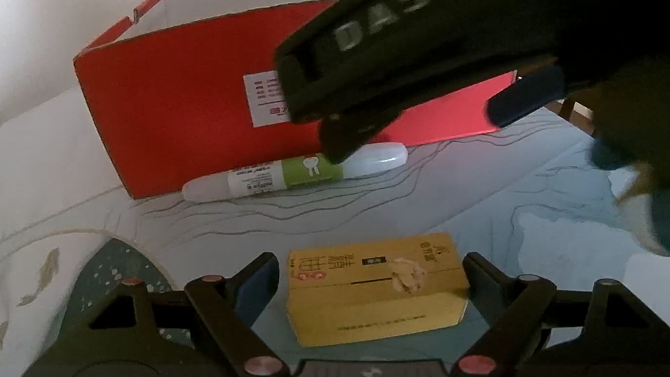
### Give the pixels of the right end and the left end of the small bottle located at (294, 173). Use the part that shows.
(407, 156) and (181, 191)

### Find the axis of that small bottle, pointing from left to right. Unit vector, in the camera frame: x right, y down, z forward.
(0.99, -0.16, 0.06)

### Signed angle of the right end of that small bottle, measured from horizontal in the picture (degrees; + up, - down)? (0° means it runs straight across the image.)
9

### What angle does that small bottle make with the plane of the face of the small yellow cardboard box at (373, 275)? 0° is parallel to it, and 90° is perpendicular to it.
0°.

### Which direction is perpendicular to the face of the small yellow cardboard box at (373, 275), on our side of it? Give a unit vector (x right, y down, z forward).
(-0.07, -0.71, -0.70)

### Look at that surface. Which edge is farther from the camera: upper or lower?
Upper.

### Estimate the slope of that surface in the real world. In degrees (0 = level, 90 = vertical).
3°.

